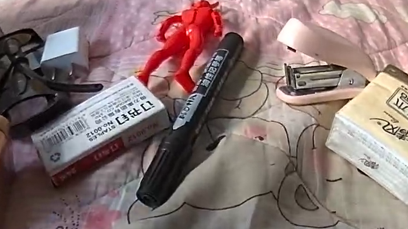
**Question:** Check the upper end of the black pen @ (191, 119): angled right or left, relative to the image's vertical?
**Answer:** right

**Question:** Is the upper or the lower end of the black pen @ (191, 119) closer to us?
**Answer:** the lower end

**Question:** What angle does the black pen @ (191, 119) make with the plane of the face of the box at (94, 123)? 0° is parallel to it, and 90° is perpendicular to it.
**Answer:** 0 degrees

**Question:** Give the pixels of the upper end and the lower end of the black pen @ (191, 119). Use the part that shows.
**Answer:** (236, 33) and (145, 205)

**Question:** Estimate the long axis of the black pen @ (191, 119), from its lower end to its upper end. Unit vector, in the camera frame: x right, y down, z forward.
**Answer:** [0.35, -0.68, 0.64]

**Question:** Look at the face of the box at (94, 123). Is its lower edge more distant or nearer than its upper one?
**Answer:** nearer

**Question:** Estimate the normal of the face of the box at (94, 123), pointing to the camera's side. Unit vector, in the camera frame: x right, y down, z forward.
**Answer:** [-0.09, -0.70, -0.71]

